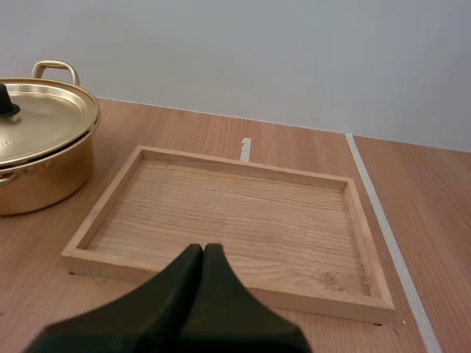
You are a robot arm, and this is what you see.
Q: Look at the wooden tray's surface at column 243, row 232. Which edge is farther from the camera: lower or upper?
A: upper
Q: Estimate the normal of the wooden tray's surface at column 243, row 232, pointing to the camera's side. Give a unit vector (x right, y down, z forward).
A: [0.11, -0.76, -0.64]
